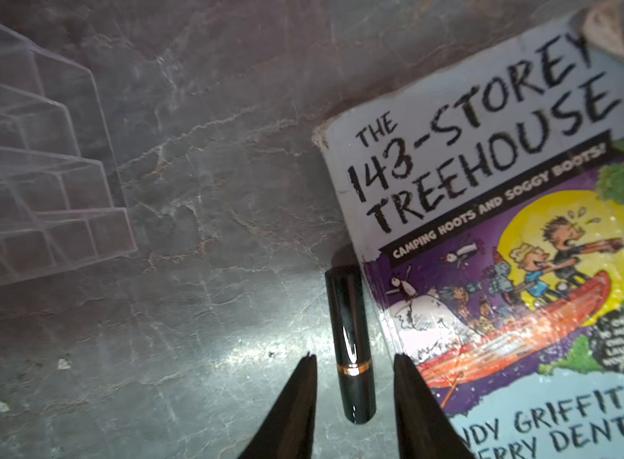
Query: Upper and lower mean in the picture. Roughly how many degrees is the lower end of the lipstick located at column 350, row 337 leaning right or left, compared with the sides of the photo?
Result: 8° right
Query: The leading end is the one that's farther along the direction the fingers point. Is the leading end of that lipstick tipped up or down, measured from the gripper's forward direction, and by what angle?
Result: 67° up
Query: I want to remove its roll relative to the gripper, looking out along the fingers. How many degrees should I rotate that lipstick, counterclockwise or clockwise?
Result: Turn it 9° clockwise
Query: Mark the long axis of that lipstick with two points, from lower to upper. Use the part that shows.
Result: column 362, row 423 and column 341, row 266
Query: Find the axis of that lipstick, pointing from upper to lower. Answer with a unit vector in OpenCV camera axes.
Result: [0.15, 0.99, 0.05]
